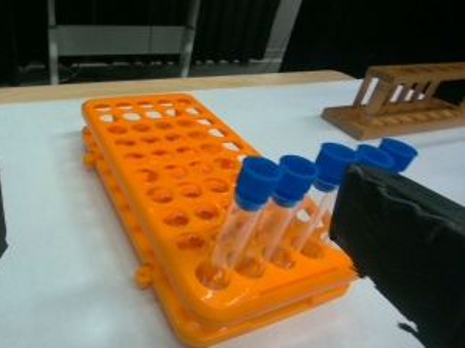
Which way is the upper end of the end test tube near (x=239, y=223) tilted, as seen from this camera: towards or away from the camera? Towards
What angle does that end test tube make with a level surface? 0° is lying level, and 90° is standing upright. 82°
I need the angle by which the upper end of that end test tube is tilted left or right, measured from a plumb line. 2° right
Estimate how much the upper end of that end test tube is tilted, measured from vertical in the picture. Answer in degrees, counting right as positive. 24
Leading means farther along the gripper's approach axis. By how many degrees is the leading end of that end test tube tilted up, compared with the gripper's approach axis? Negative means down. -65
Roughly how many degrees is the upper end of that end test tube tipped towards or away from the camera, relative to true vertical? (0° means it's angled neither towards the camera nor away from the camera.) 7° towards
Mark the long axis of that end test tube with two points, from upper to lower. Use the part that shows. (x=267, y=159) and (x=210, y=287)
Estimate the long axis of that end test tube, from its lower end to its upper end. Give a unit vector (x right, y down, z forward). x=0.25, y=-0.71, z=-0.65
